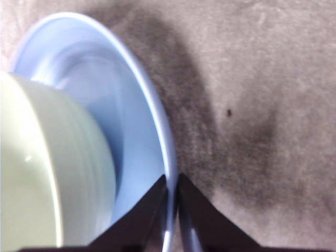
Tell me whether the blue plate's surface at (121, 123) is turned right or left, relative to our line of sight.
left
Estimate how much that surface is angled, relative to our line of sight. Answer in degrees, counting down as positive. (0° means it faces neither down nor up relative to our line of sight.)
7
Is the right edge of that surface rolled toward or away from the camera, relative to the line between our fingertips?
toward
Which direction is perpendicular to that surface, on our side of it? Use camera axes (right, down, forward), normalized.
[-0.62, 0.09, -0.78]
